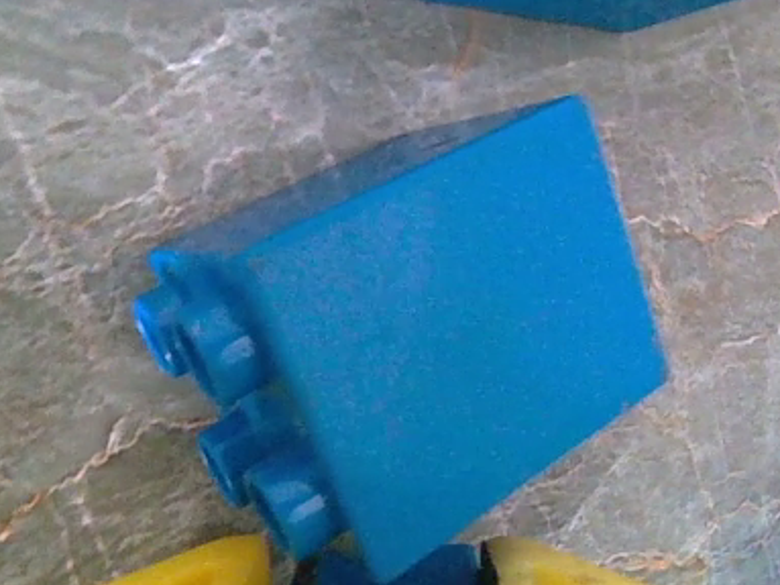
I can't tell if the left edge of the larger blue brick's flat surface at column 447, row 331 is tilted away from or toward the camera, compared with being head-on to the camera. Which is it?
toward
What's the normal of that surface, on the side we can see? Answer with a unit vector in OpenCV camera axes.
x=0.48, y=0.05, z=-0.88
